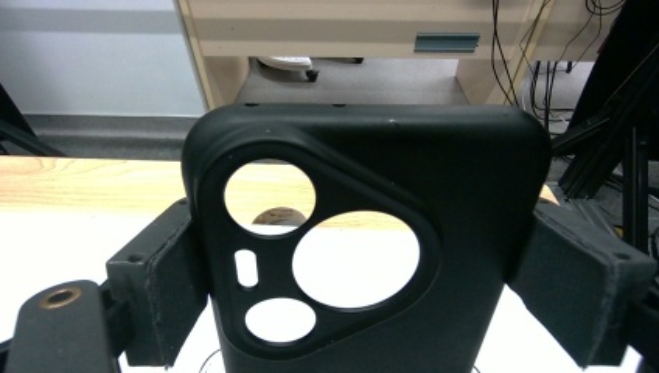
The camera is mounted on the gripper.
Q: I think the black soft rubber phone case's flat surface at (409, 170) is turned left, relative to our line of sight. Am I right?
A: nope
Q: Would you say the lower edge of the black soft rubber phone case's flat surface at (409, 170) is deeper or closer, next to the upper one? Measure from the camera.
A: deeper
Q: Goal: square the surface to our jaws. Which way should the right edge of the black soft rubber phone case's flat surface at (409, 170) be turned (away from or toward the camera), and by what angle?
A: turn it toward the camera by 4 degrees
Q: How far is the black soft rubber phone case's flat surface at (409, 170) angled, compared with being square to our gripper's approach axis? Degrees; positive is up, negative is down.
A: -5
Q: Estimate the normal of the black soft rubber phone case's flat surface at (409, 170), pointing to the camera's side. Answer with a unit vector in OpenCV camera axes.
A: [0.08, 0.40, -0.91]
